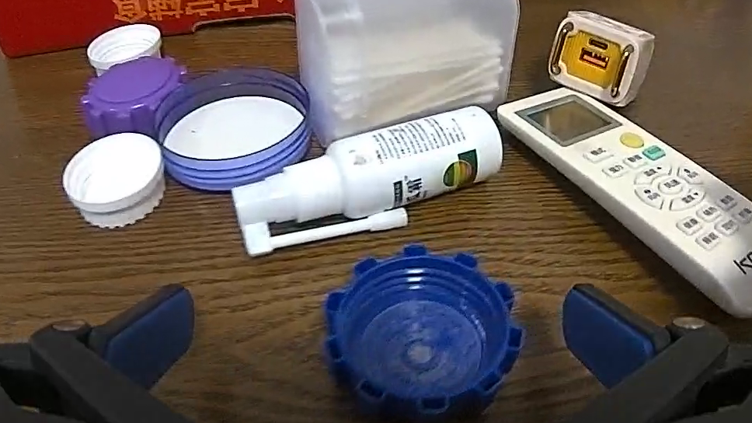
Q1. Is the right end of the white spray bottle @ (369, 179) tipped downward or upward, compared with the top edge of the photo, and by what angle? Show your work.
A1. Ends: right (498, 130); left (239, 228)
Result: upward by 21°

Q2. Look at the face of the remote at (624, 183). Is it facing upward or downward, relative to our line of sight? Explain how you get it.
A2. Normal (right, down, forward): x=-0.05, y=-0.76, z=-0.64
Result: upward

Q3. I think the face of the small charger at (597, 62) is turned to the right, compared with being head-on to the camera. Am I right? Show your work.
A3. Normal (right, down, forward): x=-0.60, y=0.25, z=-0.76
Result: no

